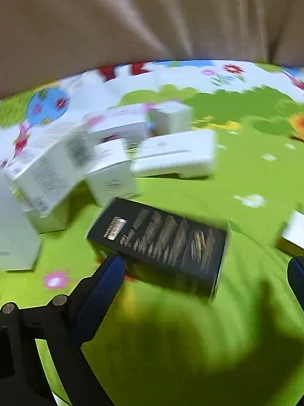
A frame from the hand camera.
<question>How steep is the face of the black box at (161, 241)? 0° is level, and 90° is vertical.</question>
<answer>4 deg</answer>
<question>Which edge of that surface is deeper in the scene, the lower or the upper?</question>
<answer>upper</answer>
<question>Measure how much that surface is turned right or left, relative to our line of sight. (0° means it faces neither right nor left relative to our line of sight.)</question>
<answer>6 deg left</answer>
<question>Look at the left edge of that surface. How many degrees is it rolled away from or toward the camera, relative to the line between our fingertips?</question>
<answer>4 deg toward</answer>
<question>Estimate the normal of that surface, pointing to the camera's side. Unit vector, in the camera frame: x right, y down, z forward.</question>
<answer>x=-0.12, y=-0.62, z=-0.78</answer>
